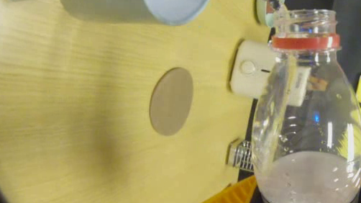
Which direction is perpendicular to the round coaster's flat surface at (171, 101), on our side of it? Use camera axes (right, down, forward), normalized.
[0.82, 0.22, -0.53]
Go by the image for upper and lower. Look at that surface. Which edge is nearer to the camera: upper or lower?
the upper edge
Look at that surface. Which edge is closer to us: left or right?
the left edge
